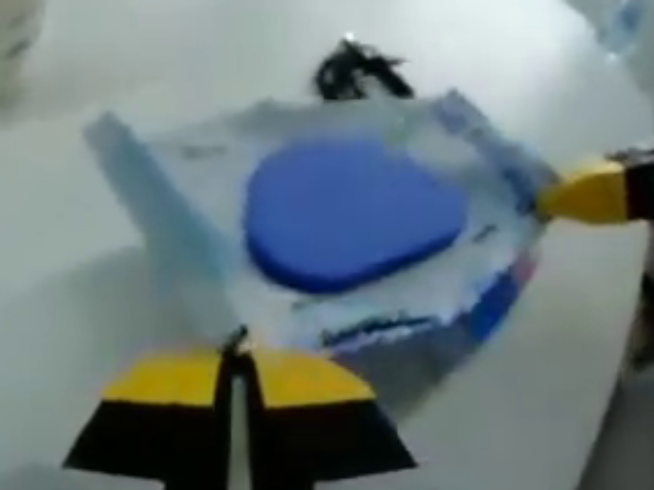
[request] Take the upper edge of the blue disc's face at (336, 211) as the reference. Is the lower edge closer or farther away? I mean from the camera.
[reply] Closer
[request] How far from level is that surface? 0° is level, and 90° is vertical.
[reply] 8 deg
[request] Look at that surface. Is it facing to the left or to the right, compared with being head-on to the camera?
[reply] Right
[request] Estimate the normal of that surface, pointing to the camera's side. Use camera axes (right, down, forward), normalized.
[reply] [0.35, -0.62, -0.70]
